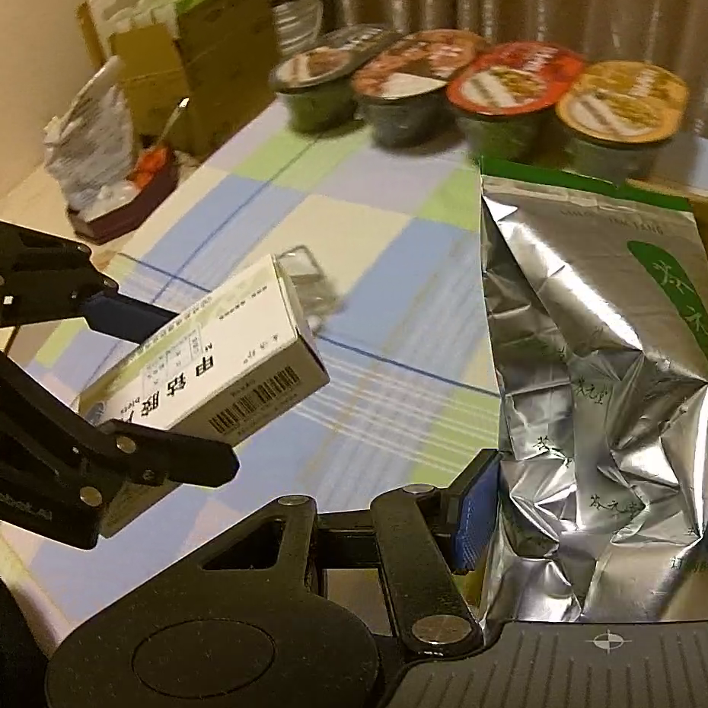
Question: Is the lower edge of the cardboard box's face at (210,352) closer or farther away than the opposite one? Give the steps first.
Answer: Normal (right, down, forward): x=-0.45, y=-0.64, z=-0.62
Result: Closer.

